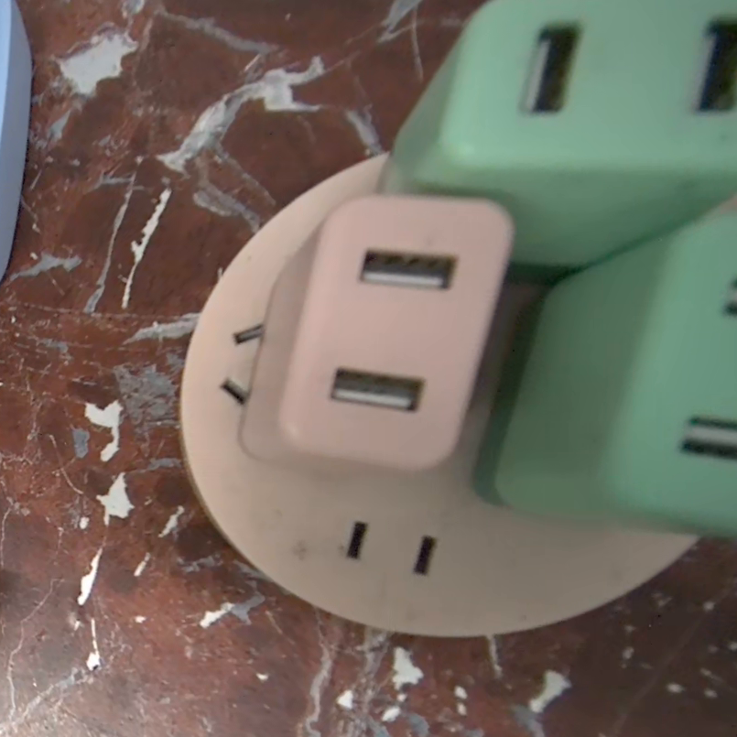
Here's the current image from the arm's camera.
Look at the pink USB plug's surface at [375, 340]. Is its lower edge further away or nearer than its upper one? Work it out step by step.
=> Normal (right, down, forward): x=0.27, y=-0.12, z=-0.96
Result: nearer
